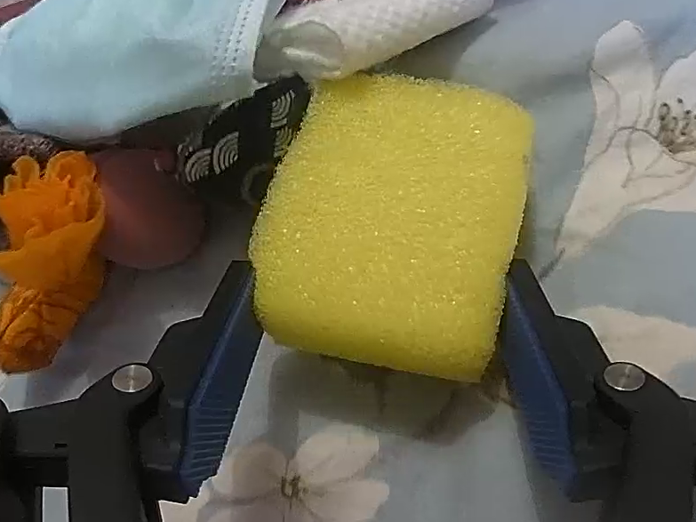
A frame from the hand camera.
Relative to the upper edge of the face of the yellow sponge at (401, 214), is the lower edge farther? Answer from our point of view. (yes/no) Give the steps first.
Normal (right, down, forward): [-0.16, -0.36, -0.92]
Result: No.
